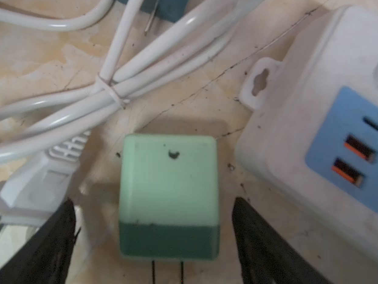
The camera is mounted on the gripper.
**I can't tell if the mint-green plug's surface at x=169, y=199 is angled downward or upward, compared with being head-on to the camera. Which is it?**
down

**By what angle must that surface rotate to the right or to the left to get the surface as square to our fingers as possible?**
turn it right by 1°

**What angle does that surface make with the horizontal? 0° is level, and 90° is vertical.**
3°

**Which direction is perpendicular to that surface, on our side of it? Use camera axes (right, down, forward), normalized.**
x=0.17, y=0.13, z=-0.98

